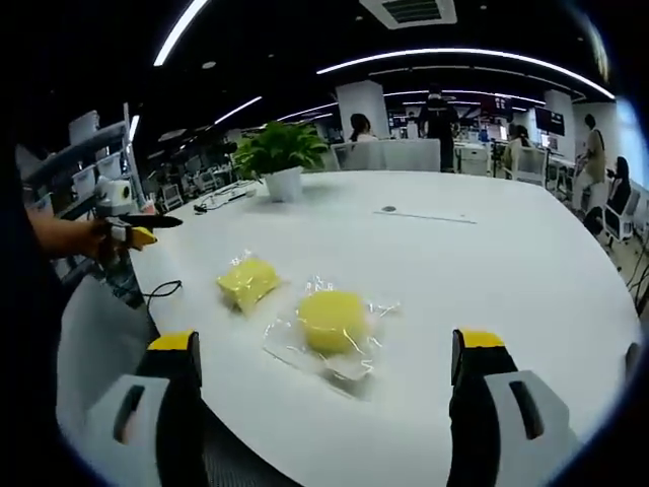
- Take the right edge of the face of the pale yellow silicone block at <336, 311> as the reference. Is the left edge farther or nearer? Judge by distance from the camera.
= farther
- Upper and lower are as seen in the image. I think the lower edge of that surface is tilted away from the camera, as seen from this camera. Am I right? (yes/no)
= no
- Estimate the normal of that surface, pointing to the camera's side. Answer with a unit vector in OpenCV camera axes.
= (-0.20, -0.83, -0.52)
